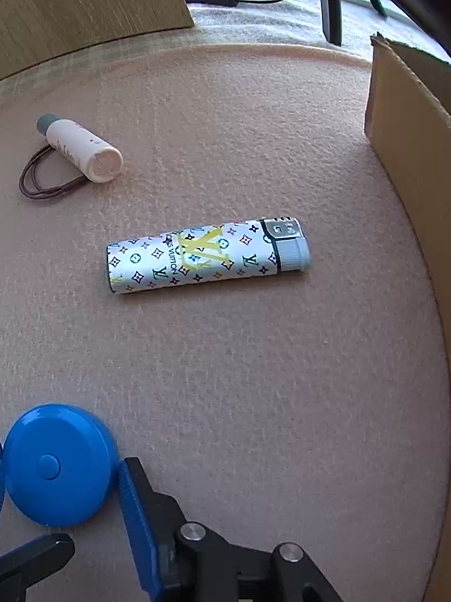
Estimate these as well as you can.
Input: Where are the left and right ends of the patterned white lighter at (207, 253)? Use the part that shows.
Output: (106, 271) and (307, 242)
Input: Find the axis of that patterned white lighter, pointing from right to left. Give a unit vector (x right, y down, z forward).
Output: [-0.99, 0.14, -0.02]
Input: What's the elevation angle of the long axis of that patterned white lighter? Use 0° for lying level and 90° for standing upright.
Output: 0°
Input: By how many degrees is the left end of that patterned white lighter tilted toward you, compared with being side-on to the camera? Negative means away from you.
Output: 0
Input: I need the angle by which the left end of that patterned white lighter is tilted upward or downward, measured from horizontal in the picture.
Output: 8° downward
